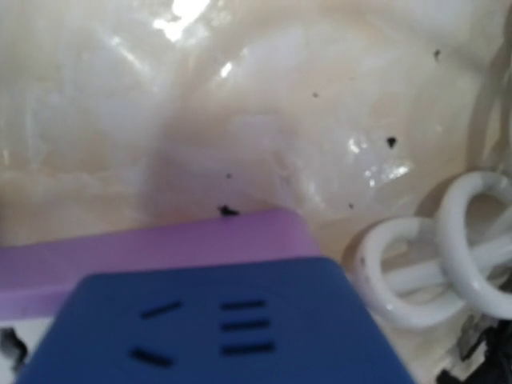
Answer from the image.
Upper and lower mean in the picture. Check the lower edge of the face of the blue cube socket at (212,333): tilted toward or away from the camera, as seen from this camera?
Toward.
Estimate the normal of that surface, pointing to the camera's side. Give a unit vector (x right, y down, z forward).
[-0.04, -0.94, -0.35]
